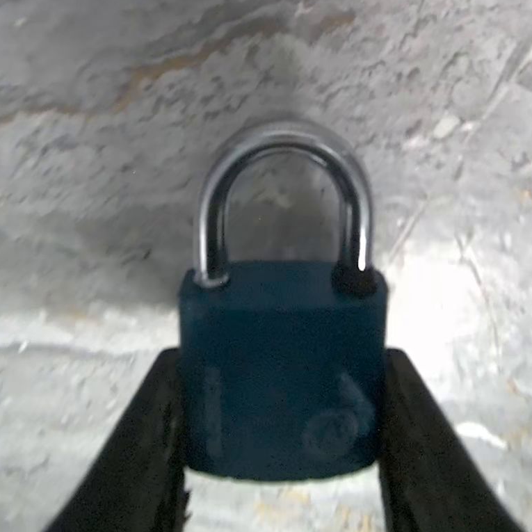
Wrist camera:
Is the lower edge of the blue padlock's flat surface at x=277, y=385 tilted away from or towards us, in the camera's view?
away from us
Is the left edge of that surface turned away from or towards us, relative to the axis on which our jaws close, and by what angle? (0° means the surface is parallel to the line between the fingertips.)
0 degrees
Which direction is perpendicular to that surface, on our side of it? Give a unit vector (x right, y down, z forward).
(-0.02, 0.38, -0.92)
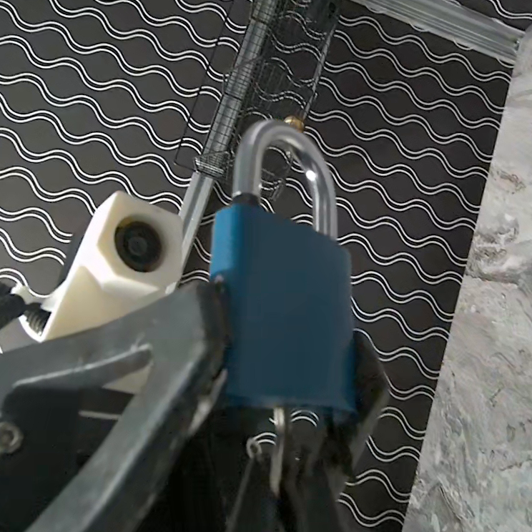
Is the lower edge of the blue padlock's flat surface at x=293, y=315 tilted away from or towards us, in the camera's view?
towards us
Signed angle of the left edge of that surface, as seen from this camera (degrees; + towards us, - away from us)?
36
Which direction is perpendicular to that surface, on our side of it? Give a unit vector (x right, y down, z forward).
(0.54, -0.26, -0.80)
